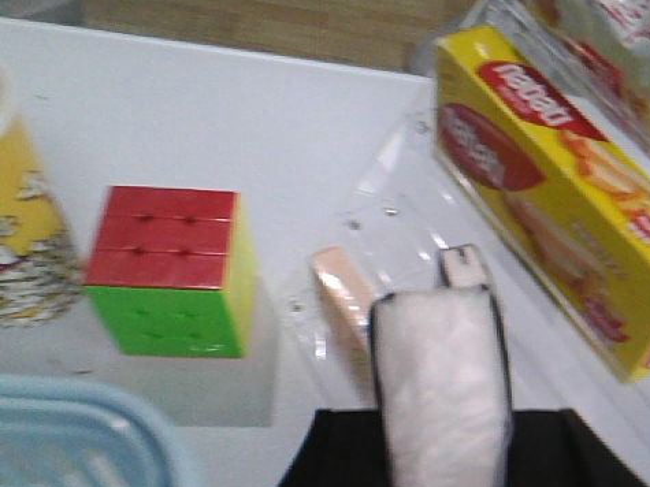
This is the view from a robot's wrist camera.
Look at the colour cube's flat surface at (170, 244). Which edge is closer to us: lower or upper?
Lower.
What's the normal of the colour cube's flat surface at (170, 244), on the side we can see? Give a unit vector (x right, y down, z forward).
x=-0.01, y=-0.63, z=-0.78
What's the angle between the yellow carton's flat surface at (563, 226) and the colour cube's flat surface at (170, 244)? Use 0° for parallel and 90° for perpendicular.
87 deg.
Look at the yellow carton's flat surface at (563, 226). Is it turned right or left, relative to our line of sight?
Left.
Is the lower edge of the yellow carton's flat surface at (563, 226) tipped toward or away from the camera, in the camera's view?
Away.
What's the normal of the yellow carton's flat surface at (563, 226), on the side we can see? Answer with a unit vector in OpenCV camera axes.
x=-0.89, y=0.39, z=-0.23
